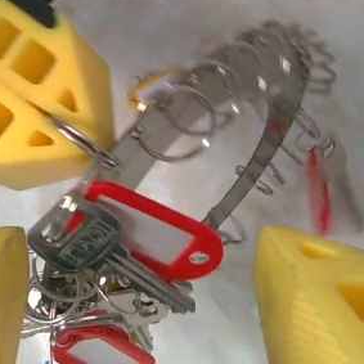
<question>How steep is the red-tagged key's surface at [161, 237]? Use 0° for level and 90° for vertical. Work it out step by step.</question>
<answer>Normal (right, down, forward): x=0.02, y=0.60, z=-0.80
Up: x=-0.27, y=-0.32, z=-0.91
Result: 58°</answer>
